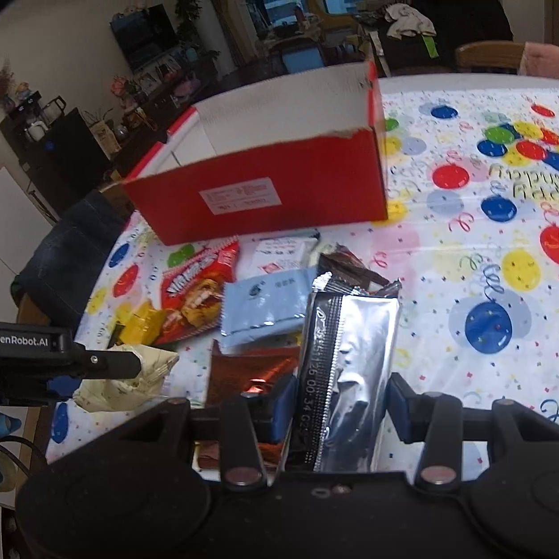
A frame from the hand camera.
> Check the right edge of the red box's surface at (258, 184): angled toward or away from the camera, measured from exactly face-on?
Toward the camera
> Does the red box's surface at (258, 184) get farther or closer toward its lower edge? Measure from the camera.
Farther
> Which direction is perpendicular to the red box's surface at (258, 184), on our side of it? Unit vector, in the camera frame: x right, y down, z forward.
x=-0.18, y=0.83, z=-0.53
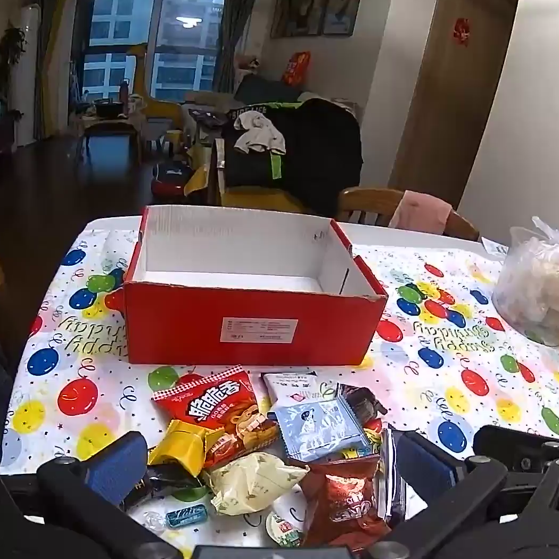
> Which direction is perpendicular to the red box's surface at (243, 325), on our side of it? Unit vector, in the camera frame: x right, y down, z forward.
x=0.17, y=0.57, z=-0.81
